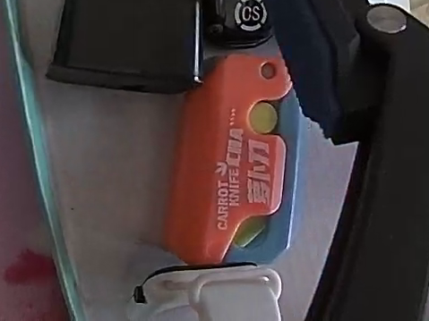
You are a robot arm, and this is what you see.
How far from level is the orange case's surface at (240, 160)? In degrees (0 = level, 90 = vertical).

3°

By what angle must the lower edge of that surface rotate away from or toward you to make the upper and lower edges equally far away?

turn it toward me by 3°

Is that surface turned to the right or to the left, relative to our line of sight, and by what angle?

to the right by 22°

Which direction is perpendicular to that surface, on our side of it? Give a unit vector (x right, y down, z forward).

[0.33, 0.05, -0.94]

